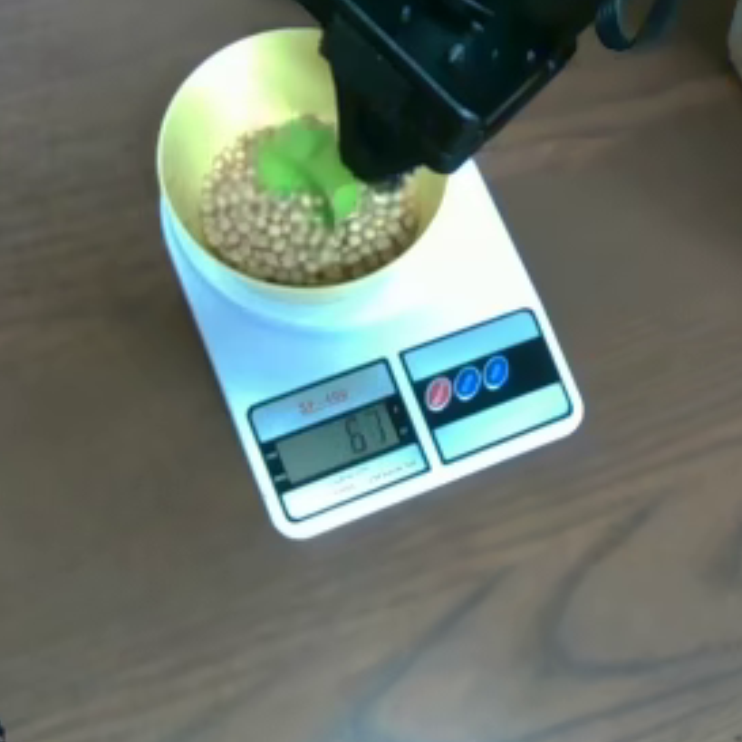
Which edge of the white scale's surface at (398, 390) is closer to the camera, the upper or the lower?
The lower edge
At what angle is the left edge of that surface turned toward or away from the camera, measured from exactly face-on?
7 degrees toward the camera
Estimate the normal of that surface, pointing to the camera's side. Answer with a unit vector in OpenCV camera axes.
(0.08, -0.24, -0.97)
